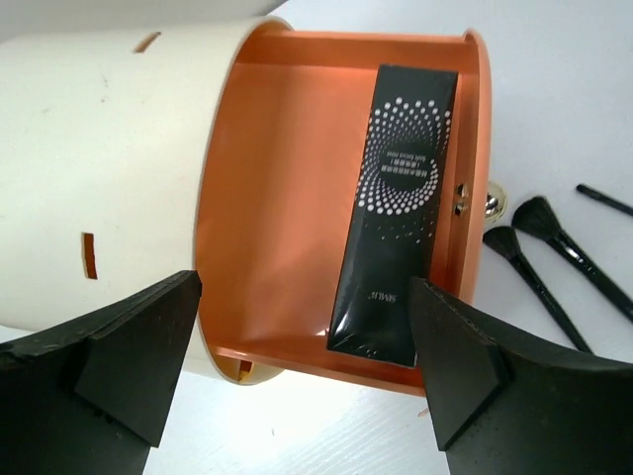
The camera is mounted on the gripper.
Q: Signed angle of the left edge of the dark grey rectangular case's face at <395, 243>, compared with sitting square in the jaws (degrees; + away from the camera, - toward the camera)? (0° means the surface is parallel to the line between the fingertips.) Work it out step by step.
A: Normal (right, down, forward): (-0.22, -0.14, -0.97)
Line between the fingertips: (1.00, 0.01, -0.01)
Result: 12
